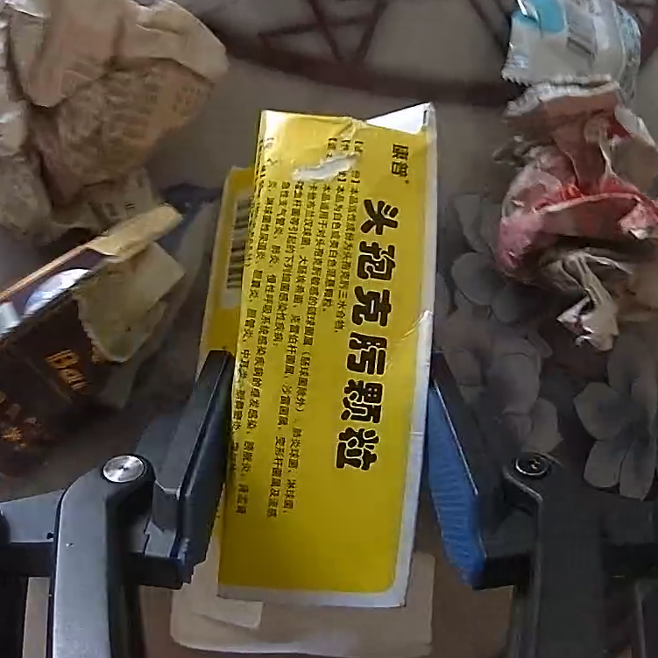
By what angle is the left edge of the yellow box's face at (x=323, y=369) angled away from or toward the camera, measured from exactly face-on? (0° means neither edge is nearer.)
toward by 3 deg
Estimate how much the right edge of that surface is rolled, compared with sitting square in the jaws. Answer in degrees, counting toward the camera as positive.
-2
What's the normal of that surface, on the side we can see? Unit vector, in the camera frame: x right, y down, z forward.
(0.06, -0.14, -0.99)
